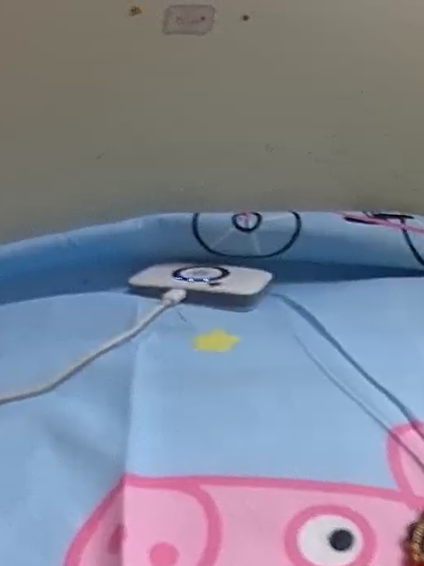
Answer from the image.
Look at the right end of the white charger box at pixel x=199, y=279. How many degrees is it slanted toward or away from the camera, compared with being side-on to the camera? 14 degrees toward the camera.
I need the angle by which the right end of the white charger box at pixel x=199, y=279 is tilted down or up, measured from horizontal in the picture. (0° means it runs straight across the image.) 4 degrees down.
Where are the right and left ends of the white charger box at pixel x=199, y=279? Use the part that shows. x=270, y=286 and x=128, y=276
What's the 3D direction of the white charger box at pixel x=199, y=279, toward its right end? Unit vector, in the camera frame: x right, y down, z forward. [0.97, 0.11, -0.21]
